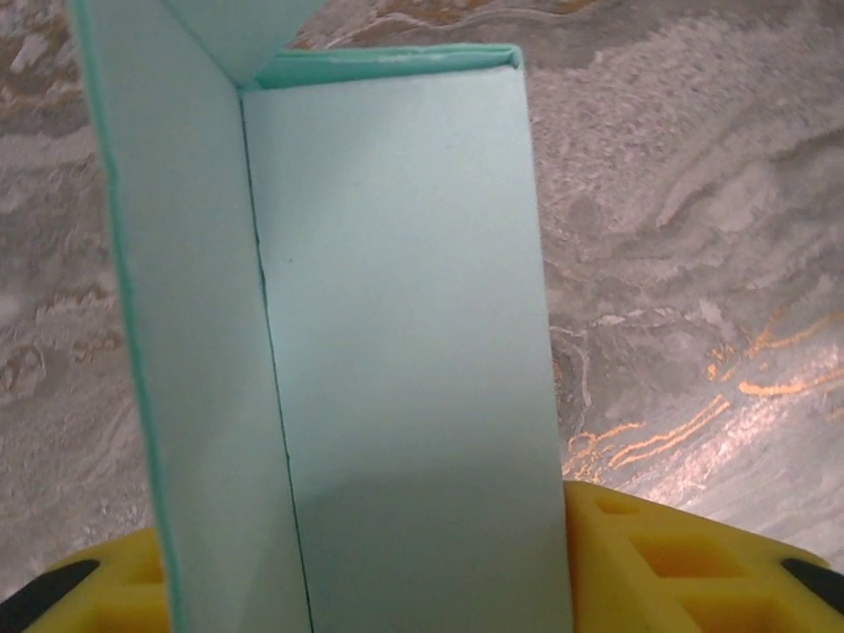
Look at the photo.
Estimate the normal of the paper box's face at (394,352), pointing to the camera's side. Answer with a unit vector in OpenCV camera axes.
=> [0.02, 0.06, -1.00]
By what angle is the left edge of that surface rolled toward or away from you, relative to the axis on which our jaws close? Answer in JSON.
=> {"direction": "toward", "degrees": 3}
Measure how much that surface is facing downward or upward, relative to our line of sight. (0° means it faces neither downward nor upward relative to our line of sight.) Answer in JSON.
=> {"direction": "down", "degrees": 7}
